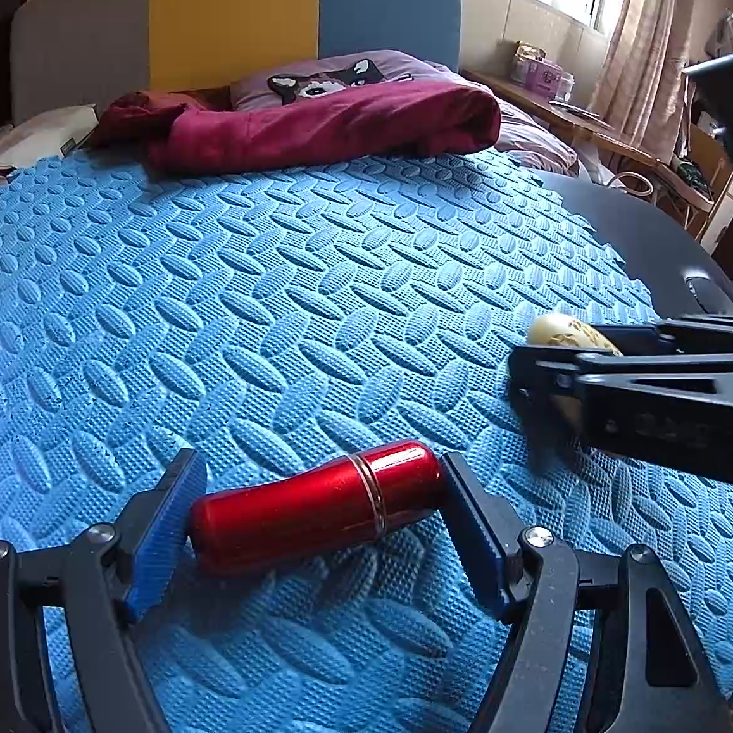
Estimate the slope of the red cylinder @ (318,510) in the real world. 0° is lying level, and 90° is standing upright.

6°

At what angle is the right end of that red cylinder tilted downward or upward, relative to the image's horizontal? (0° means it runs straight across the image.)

Up by 18°

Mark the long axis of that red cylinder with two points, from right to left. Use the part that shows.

(440,465) and (192,545)

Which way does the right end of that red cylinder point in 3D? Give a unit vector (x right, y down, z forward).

x=0.92, y=-0.27, z=0.29

